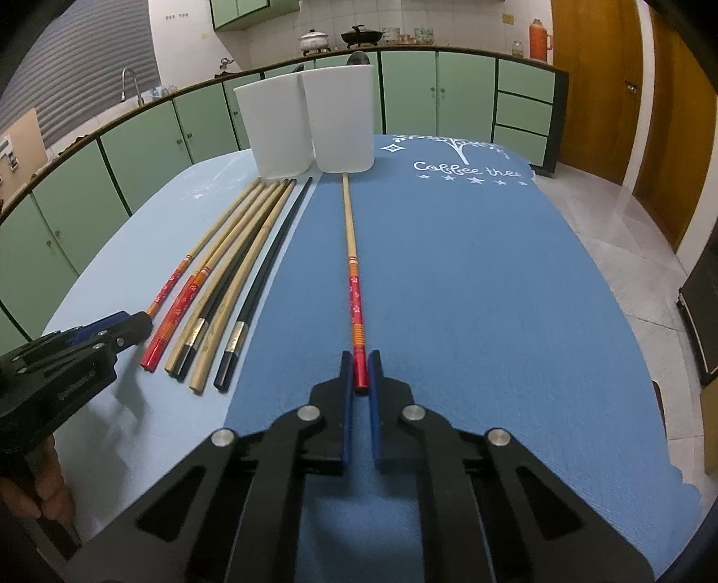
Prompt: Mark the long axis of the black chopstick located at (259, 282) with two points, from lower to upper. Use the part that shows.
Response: (219, 391) and (311, 177)

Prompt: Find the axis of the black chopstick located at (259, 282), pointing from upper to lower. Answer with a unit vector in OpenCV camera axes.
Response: x=-0.06, y=0.72, z=-0.69

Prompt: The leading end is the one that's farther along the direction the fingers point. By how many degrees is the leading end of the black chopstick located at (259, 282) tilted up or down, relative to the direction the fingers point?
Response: 32° up.

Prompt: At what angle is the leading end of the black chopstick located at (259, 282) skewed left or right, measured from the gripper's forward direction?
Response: 4° right.

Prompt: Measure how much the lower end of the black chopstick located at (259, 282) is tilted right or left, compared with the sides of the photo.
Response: 23° left.

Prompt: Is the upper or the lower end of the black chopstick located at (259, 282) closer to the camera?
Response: Lower.

